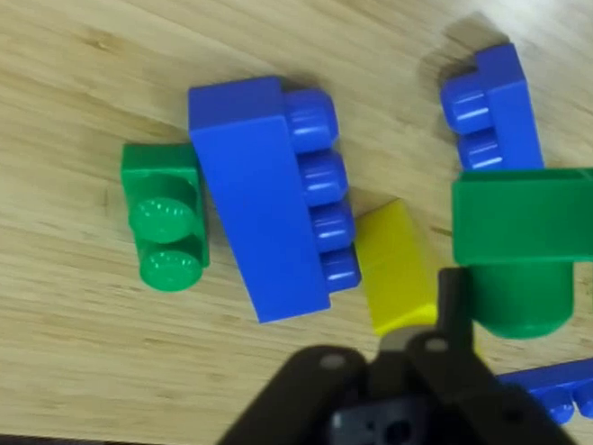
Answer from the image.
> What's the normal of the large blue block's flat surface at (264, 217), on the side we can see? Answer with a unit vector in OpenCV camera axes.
(0.11, 0.68, -0.73)
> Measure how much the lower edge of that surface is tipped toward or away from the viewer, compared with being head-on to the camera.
43 deg away from the viewer
